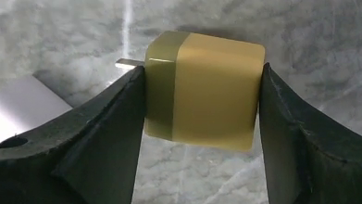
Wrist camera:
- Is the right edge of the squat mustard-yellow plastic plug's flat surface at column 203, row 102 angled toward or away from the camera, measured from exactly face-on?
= Toward the camera.
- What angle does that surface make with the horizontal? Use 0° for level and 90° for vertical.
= 5°.
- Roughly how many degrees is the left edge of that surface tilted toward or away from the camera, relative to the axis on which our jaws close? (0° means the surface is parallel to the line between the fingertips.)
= Away from the camera by 6°.
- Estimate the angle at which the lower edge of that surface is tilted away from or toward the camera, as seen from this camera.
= Away from the camera by 27°.
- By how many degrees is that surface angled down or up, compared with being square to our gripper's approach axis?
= Up by 34°.
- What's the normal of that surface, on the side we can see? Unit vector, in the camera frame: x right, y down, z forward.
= [-0.19, 0.45, -0.87]
